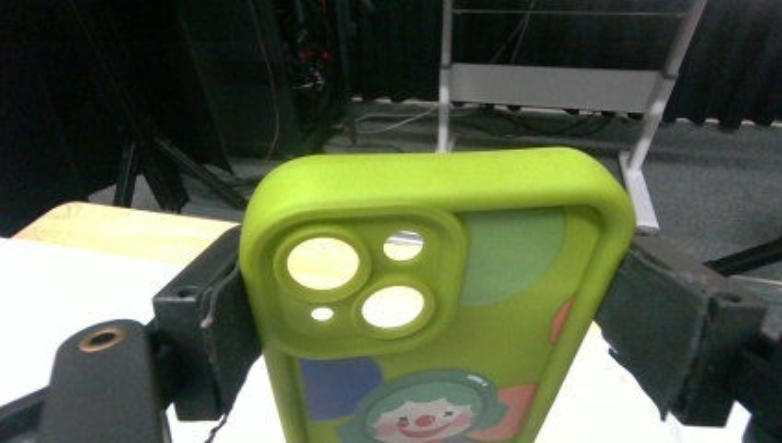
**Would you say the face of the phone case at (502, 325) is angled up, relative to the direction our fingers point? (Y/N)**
N

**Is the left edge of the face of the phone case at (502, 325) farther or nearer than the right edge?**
Nearer

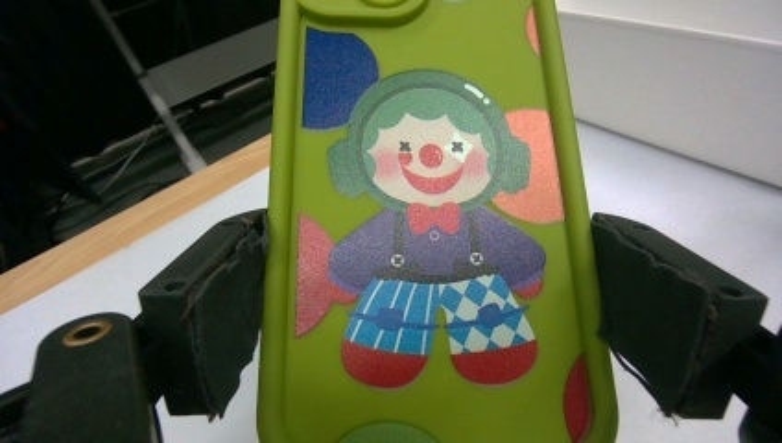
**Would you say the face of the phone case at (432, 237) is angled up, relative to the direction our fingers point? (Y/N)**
Y

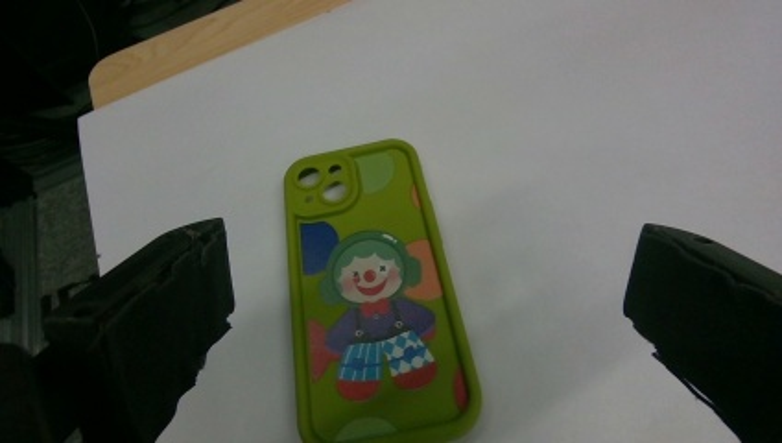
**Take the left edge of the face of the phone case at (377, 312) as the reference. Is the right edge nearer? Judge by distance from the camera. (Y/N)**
Y

